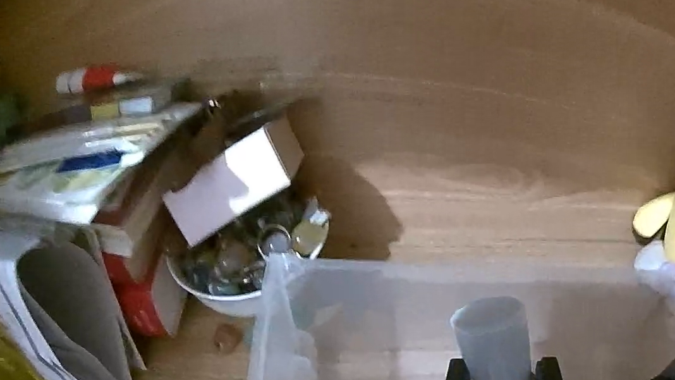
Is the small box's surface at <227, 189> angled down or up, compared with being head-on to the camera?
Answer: Down
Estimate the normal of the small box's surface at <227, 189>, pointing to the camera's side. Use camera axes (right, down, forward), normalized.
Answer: (0.01, 0.32, -0.95)
